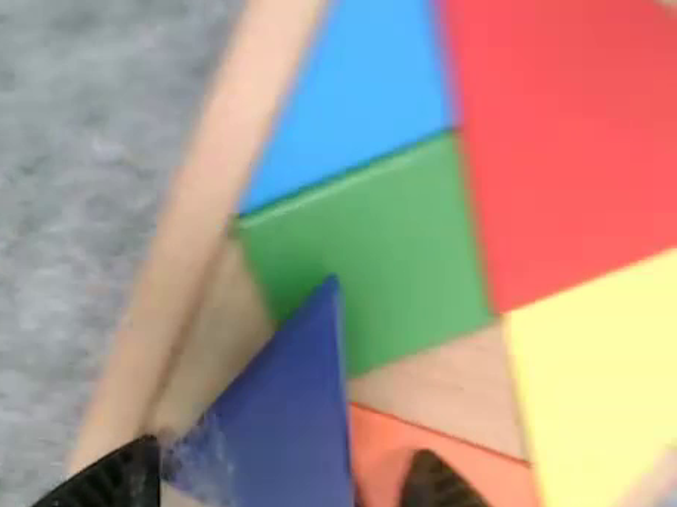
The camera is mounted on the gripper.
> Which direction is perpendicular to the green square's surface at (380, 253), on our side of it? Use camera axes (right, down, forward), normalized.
[0.24, 0.36, -0.90]
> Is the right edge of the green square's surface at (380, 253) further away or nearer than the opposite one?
Further away
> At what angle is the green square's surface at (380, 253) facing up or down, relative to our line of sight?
Down by 22 degrees
